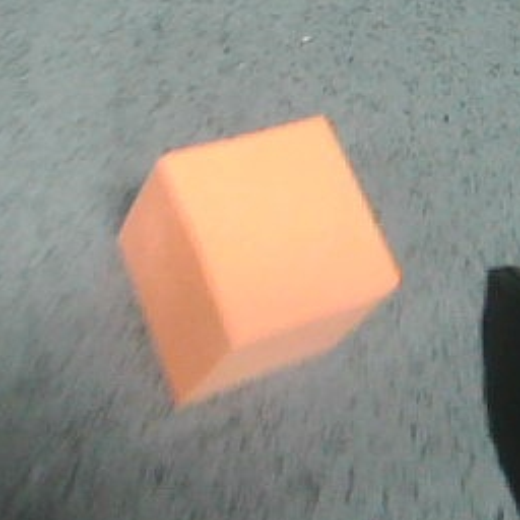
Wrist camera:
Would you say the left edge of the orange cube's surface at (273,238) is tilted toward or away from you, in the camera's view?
Toward
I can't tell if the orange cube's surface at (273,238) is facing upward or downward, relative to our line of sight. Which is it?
Up
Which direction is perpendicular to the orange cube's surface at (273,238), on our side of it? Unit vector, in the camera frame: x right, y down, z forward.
x=0.33, y=-0.39, z=-0.86
